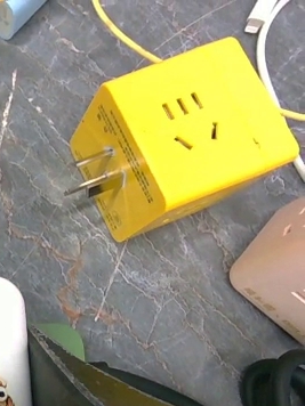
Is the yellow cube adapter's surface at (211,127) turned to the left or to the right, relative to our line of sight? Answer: To the right.
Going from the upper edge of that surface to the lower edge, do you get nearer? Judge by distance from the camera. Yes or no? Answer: Yes.
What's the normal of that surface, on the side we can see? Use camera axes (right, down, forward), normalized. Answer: x=0.38, y=-0.31, z=-0.87
